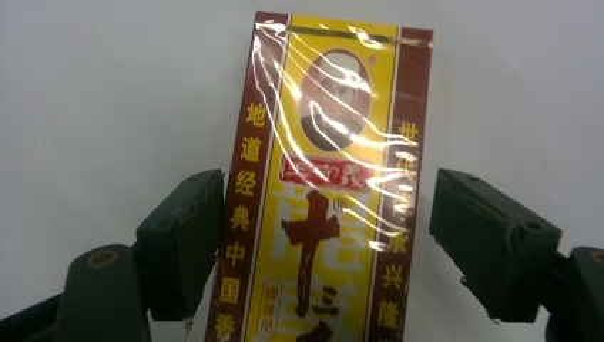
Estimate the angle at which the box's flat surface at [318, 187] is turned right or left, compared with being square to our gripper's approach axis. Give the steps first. Normal (right, down, forward): (-0.04, -0.09, -1.00)
Fingers: (-0.01, -0.31, 0.95)
Result: 3° left
